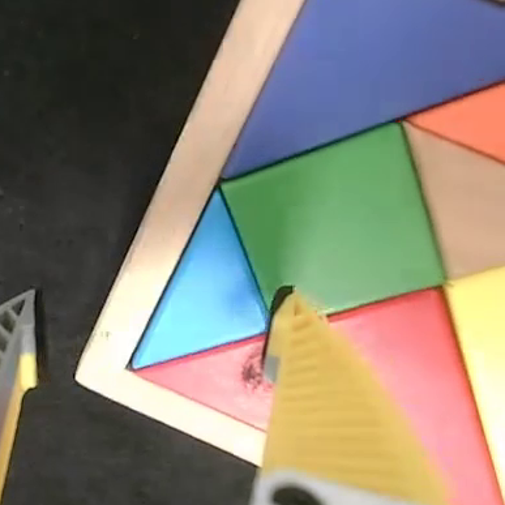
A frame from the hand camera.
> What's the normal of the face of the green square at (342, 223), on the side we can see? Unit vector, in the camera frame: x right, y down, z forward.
[0.06, 0.37, -0.93]
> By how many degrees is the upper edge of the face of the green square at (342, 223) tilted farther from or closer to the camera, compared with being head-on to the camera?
19° closer.
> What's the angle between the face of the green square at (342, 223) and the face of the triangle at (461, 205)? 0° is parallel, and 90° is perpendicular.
1°.
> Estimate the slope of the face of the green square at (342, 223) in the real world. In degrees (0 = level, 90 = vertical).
1°.
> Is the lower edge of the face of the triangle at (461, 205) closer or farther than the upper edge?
Farther.
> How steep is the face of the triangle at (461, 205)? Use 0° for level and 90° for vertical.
1°.
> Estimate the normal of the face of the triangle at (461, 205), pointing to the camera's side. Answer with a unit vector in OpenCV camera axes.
[0.06, 0.37, -0.93]
